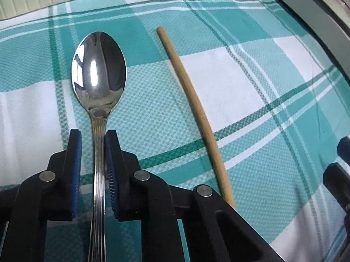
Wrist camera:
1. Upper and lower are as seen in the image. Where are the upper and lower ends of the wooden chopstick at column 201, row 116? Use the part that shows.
column 157, row 27 and column 230, row 209
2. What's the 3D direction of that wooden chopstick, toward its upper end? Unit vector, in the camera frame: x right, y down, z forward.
(-0.30, -0.88, 0.37)
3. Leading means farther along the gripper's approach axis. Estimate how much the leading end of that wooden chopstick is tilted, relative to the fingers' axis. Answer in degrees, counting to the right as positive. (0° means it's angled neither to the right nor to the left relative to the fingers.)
-6
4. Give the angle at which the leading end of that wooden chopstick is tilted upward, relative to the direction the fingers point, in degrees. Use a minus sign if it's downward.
34
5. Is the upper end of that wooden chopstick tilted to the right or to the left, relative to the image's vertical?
left
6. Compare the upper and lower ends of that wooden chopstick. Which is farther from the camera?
upper
